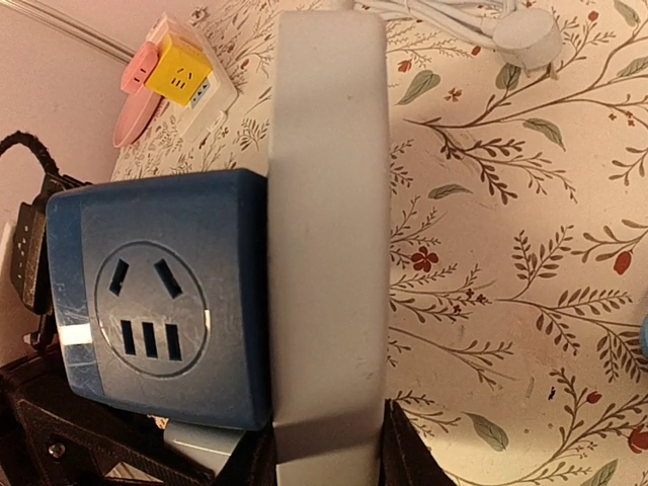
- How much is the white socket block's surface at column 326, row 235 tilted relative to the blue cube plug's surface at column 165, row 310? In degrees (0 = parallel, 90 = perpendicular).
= 3 deg
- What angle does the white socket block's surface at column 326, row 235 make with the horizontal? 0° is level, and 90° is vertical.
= 40 deg
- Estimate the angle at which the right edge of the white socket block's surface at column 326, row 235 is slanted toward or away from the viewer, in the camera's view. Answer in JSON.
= {"direction": "toward", "degrees": 1}
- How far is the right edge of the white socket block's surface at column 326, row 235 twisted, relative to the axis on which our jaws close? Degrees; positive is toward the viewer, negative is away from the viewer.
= 1
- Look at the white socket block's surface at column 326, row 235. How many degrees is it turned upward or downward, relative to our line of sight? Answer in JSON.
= {"direction": "none", "degrees": 0}
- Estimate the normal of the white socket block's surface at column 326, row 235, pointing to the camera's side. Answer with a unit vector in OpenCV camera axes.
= (-0.03, 0.02, -1.00)
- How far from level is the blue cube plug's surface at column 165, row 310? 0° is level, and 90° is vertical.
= 38 deg
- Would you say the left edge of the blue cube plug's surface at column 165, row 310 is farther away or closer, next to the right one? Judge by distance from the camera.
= farther away
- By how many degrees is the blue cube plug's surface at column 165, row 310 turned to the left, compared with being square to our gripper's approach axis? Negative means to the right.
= 4
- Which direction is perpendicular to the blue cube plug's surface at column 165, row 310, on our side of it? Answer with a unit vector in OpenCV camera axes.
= (-0.08, 0.05, -1.00)
